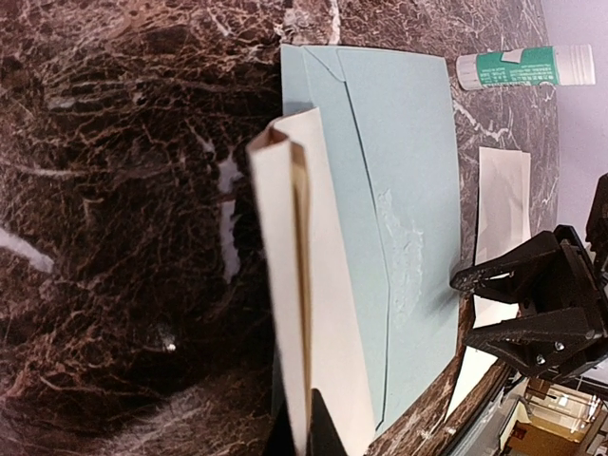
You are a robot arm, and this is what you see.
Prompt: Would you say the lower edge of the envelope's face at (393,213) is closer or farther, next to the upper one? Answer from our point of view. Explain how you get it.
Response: Normal (right, down, forward): x=0.62, y=0.13, z=-0.77
Result: farther

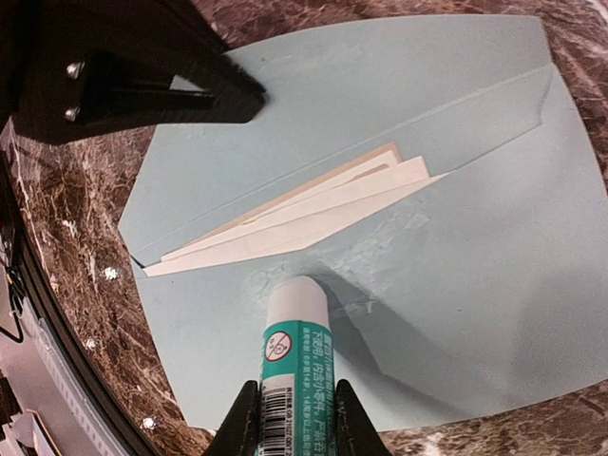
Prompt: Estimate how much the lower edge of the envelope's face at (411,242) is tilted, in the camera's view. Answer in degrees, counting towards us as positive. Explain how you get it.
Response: Normal (right, down, forward): x=-0.41, y=0.08, z=-0.91
Result: -7

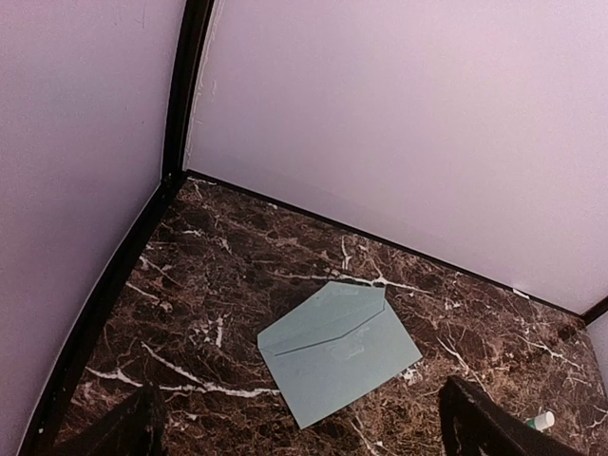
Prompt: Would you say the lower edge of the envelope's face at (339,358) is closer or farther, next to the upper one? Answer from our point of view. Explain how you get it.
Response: Normal (right, down, forward): x=0.34, y=-0.65, z=-0.68
Result: closer

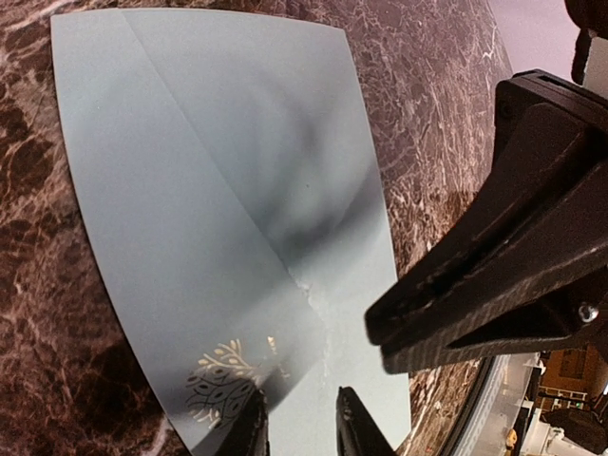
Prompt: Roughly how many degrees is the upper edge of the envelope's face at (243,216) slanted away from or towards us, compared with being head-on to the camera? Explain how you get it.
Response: Normal (right, down, forward): x=0.67, y=0.00, z=-0.74
Result: away from us by 2 degrees

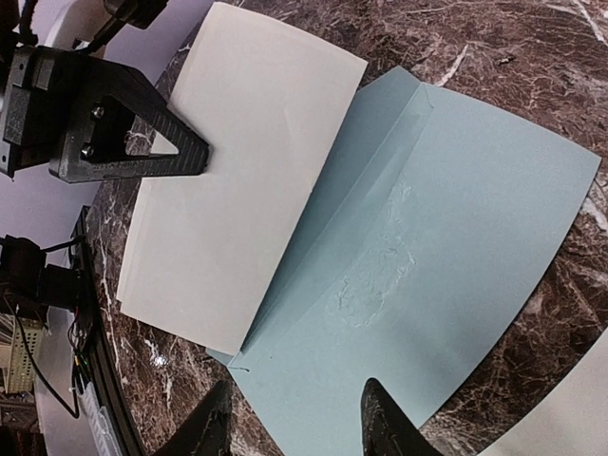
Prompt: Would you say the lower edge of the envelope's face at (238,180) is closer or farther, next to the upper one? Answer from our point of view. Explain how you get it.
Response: Normal (right, down, forward): x=0.08, y=0.29, z=-0.95
Result: farther

